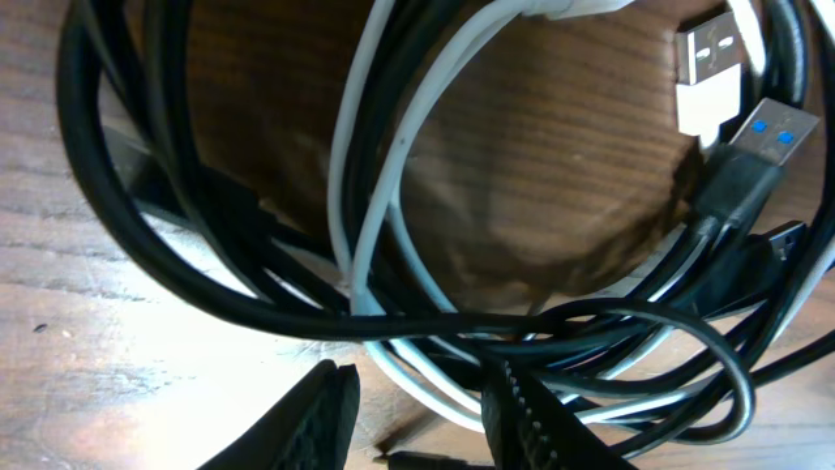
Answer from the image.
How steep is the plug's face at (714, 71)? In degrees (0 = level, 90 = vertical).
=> 8 degrees
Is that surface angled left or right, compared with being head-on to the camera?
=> Right
